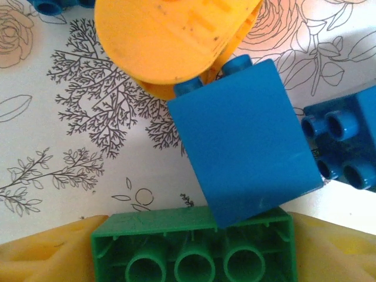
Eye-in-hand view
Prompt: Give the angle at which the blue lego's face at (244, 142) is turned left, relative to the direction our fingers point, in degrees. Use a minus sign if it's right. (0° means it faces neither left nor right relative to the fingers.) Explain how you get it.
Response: Normal (right, down, forward): [-0.08, 0.02, -1.00]
Fingers: [0.01, -0.43, 0.90]
Result: 4

